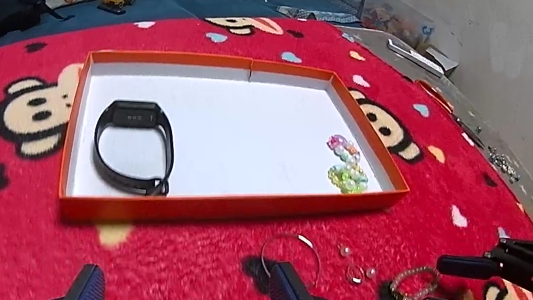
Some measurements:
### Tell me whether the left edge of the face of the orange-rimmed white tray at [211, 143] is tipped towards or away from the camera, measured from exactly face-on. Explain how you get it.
Normal (right, down, forward): [0.32, -0.68, -0.66]
Result: towards

